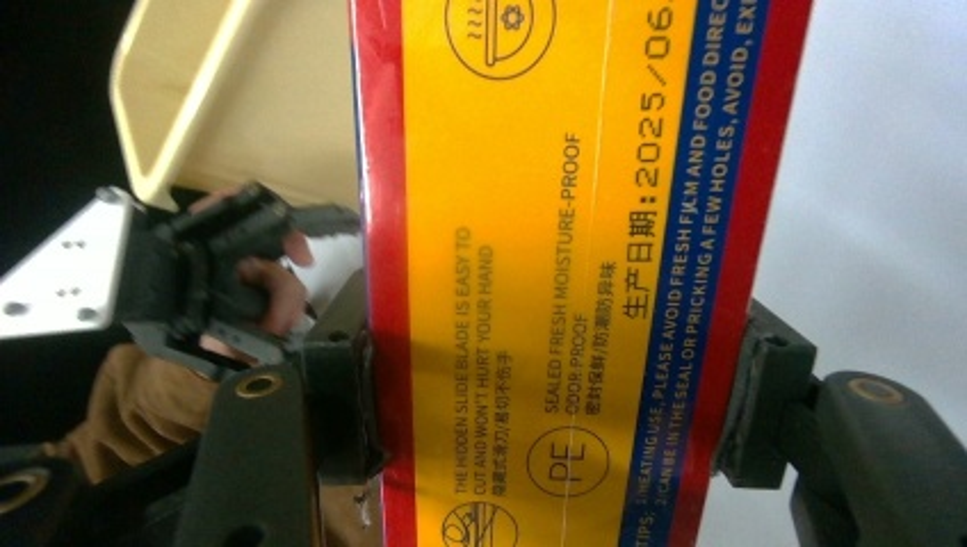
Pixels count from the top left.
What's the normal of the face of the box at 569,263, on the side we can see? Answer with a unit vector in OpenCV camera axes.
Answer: [-0.04, 0.31, -0.95]
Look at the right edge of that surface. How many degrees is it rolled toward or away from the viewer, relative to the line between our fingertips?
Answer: 3 deg toward
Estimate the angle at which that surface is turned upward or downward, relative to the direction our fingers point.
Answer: 0 deg
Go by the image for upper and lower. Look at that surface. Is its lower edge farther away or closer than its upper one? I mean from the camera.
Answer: farther away
